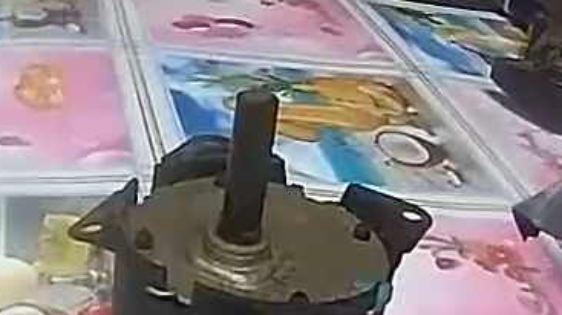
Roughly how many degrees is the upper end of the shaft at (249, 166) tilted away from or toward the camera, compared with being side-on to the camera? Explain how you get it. Ends: upper (260, 88); lower (237, 244)
Axis, lower to upper (right, down, forward): x=0.16, y=-0.96, z=-0.22
Result: 13° toward
